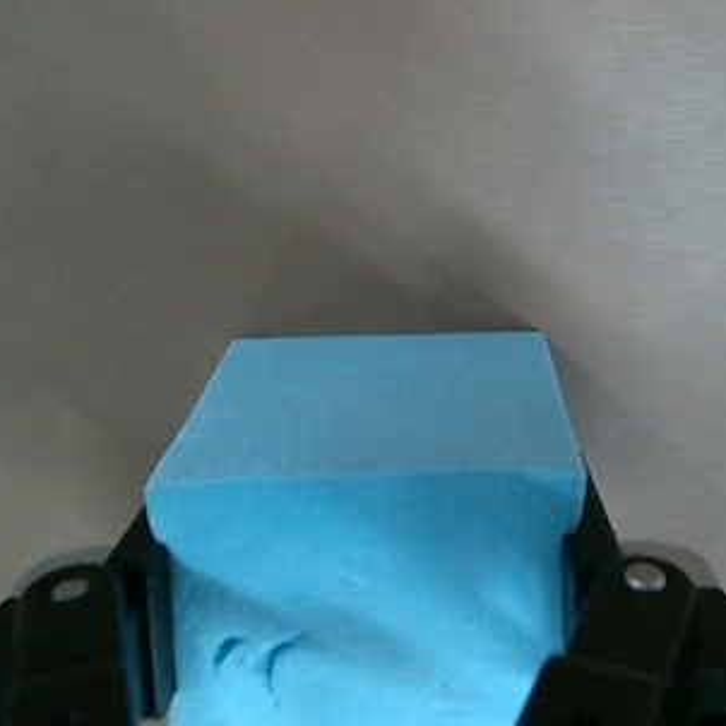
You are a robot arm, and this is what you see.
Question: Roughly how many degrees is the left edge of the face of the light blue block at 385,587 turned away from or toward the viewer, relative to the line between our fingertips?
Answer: 1° toward

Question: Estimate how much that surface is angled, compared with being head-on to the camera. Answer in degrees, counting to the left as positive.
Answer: 2

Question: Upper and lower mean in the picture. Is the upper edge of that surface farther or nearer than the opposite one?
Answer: nearer

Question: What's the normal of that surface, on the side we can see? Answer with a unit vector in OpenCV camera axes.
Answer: (-0.05, 0.29, -0.95)

